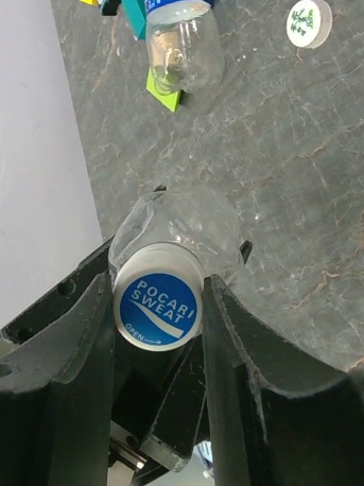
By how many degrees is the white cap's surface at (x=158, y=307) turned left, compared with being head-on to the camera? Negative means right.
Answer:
-3
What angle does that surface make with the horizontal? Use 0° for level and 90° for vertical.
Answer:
62 deg.
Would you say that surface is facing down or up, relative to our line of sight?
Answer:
Down.
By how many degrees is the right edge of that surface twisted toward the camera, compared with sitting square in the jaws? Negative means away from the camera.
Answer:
-3
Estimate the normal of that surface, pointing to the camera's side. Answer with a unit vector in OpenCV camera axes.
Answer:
x=0.09, y=0.44, z=-0.89
